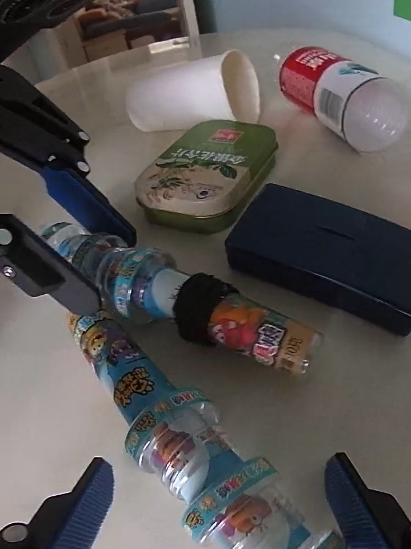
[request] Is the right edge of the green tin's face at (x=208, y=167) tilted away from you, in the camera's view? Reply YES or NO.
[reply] NO
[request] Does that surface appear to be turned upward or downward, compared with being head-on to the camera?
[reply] Upward
